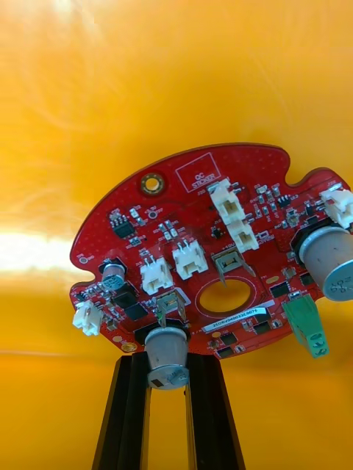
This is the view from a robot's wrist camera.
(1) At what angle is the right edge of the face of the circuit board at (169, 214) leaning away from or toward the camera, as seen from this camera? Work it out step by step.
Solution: Normal (right, down, forward): [0.08, 0.54, -0.84]
Result: away by 4 degrees
